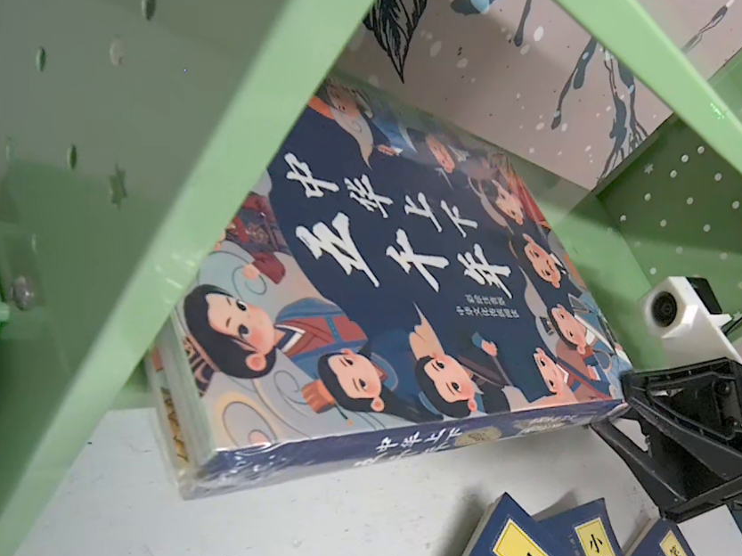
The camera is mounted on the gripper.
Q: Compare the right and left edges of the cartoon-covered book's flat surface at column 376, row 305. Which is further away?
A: right
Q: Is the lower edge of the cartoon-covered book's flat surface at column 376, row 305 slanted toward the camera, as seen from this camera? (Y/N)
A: Y
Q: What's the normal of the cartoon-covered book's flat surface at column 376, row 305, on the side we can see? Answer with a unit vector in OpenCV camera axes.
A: [0.55, -0.62, -0.56]
